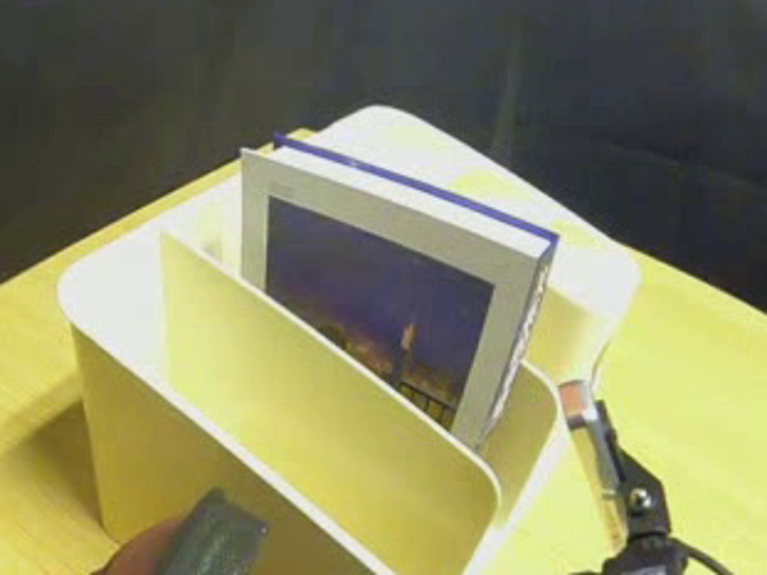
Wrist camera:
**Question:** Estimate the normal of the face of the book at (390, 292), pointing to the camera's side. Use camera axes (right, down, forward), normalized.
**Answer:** x=-0.51, y=0.41, z=-0.76

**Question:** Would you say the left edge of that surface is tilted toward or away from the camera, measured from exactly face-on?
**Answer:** away

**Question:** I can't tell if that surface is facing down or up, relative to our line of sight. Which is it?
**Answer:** down

